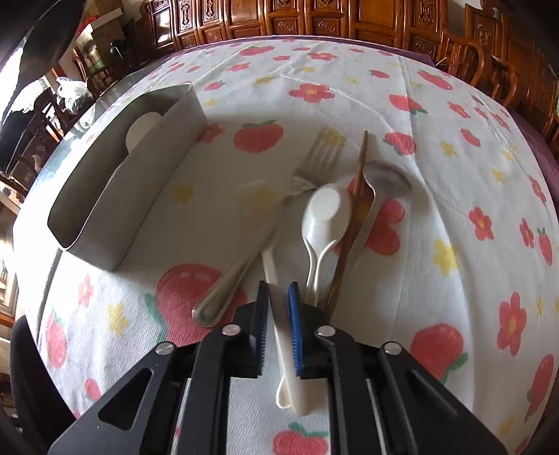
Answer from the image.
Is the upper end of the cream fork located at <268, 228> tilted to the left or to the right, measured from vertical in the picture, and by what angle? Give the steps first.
Ends: upper <340, 132>; lower <199, 325>
Result: Right by 36 degrees
